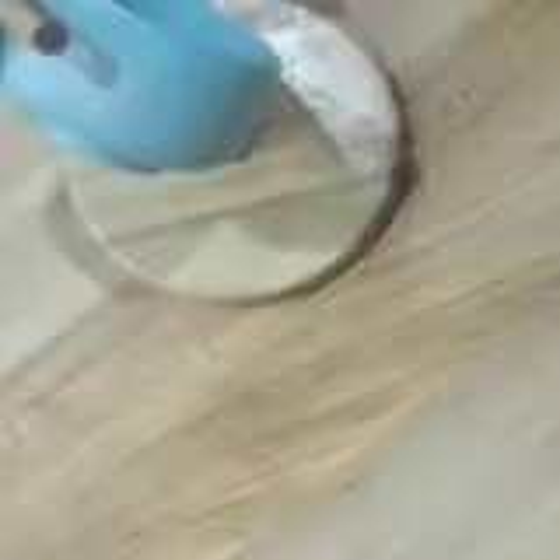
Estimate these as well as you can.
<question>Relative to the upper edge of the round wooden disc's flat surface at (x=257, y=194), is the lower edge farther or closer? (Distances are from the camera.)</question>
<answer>Closer.</answer>
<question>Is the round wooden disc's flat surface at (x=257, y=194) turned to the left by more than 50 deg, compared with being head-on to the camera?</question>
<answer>Nope.</answer>
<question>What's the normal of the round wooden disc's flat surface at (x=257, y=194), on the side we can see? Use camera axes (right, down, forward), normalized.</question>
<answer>(-0.50, -0.31, -0.81)</answer>
